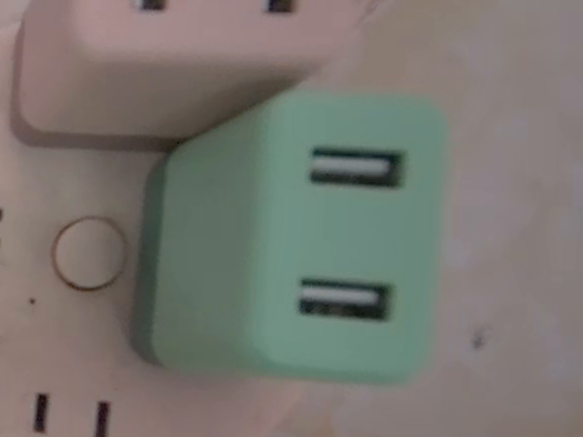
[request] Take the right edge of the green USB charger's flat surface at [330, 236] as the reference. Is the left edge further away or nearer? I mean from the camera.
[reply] Nearer
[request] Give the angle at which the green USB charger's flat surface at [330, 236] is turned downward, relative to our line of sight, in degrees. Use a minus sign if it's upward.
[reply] -8
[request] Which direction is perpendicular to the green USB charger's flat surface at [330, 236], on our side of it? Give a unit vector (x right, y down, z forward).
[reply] [0.47, -0.14, -0.87]
